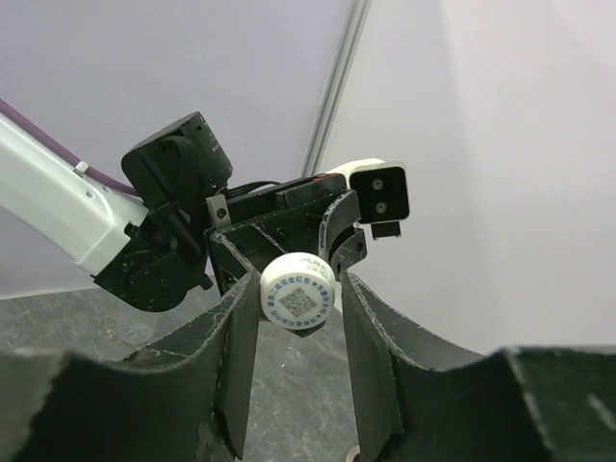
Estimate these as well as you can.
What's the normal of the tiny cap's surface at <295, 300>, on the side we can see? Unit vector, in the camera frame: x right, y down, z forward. [0.00, 0.42, -0.91]
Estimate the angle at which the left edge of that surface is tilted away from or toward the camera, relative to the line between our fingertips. 0 degrees
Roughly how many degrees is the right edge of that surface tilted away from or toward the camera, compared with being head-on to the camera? 2 degrees toward
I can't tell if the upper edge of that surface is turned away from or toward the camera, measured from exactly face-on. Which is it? toward
